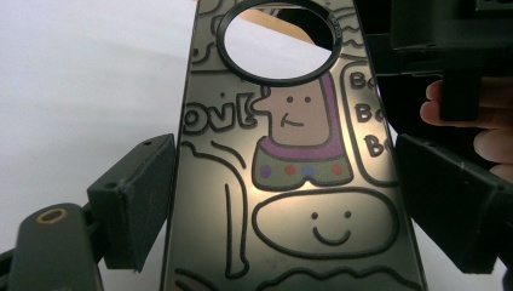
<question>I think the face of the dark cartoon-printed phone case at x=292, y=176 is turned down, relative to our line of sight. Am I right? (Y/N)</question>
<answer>N</answer>
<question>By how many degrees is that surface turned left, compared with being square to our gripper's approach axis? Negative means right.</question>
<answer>-3</answer>
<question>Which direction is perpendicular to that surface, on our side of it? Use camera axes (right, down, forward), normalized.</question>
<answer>[0.04, -0.39, -0.92]</answer>
